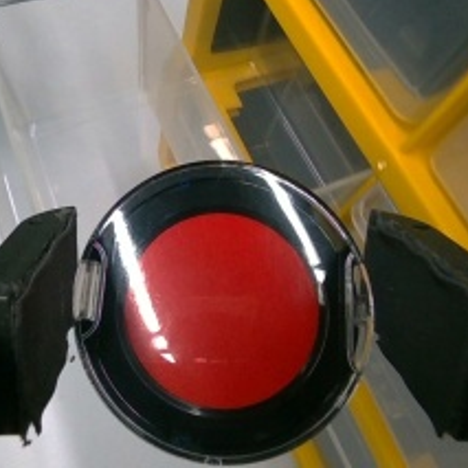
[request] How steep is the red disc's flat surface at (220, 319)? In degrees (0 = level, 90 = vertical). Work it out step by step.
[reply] Normal (right, down, forward): [0.10, -0.20, -0.97]
Up: [0.22, -0.38, -0.90]
Result: 13 deg
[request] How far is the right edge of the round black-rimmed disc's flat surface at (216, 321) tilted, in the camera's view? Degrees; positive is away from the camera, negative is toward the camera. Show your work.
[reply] Normal (right, down, forward): [0.08, -0.21, -0.98]
Result: 2
